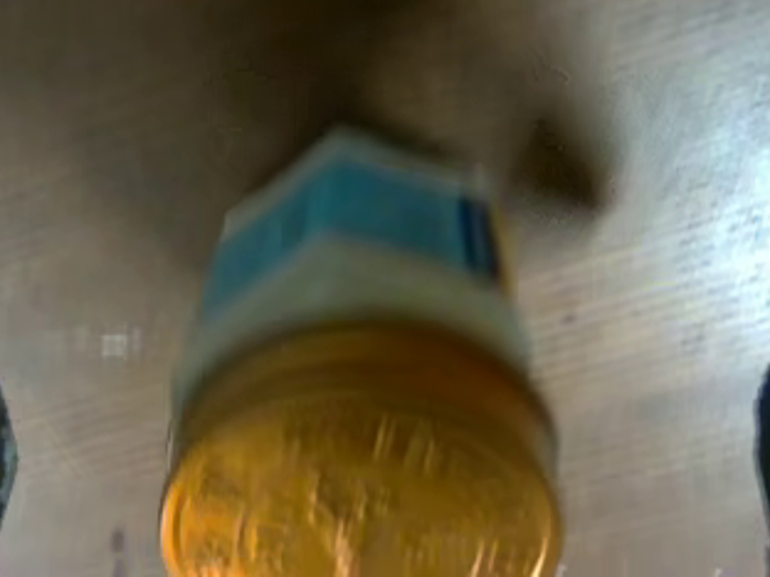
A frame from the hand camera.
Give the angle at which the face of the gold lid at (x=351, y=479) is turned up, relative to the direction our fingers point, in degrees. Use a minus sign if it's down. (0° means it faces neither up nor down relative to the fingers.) 9
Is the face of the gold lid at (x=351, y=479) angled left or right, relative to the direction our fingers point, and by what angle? left by 1 degree
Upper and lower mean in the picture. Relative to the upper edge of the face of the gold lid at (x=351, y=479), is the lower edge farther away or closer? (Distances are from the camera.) farther away
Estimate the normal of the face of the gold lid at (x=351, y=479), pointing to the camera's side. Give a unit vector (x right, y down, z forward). [0.01, 0.46, -0.89]
